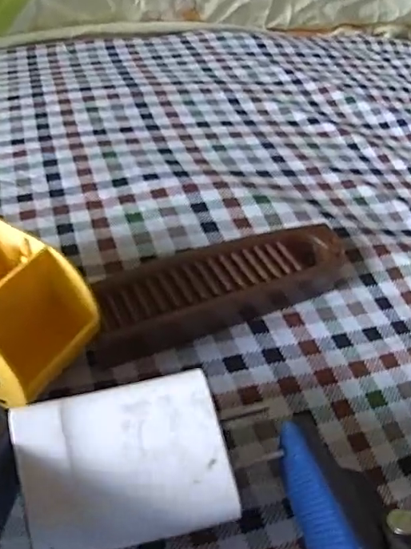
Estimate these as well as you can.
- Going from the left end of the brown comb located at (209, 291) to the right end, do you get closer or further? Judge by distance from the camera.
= further
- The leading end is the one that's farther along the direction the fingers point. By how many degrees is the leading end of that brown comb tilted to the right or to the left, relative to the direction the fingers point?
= right by 66°
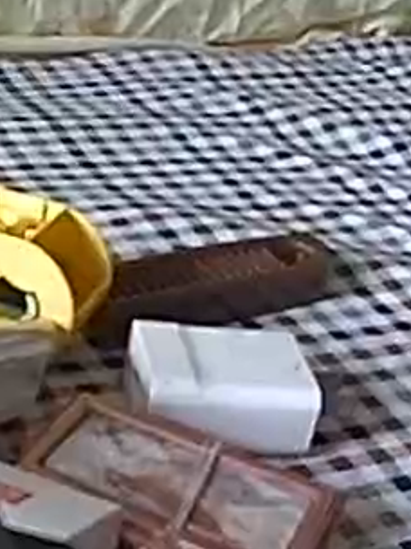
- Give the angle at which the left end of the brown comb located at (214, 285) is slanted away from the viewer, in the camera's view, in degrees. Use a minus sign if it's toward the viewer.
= -39
